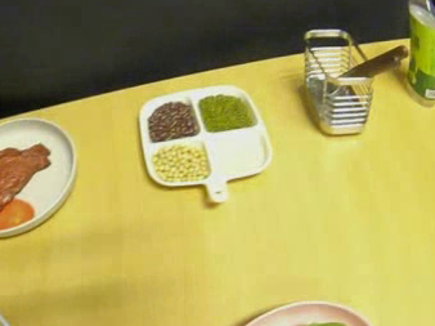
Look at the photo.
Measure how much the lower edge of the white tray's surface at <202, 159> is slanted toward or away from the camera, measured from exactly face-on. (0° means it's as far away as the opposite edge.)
toward by 40°
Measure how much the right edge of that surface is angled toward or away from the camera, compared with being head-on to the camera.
toward by 6°
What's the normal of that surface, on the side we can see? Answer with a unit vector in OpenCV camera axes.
x=-0.05, y=-0.63, z=-0.77
